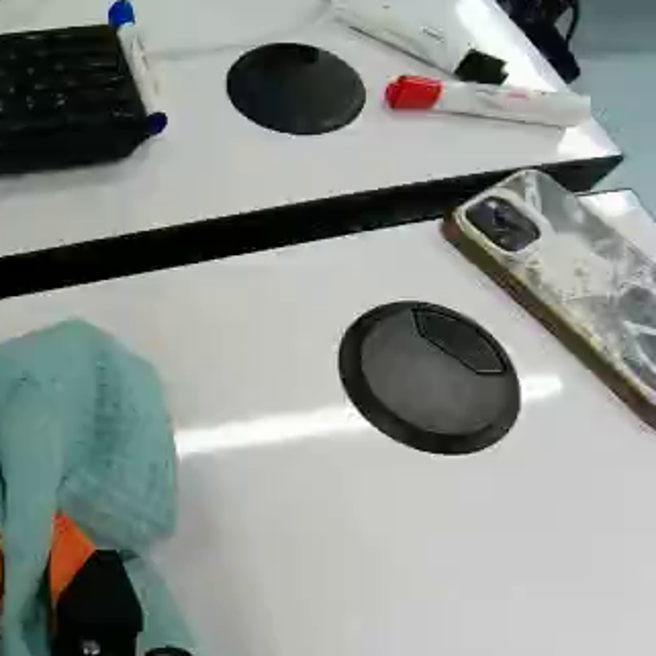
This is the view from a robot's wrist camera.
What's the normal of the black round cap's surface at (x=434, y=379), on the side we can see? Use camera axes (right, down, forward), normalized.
(0.41, -0.54, -0.73)
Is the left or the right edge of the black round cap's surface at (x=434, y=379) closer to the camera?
the left edge
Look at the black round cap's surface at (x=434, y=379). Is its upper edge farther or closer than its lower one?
farther
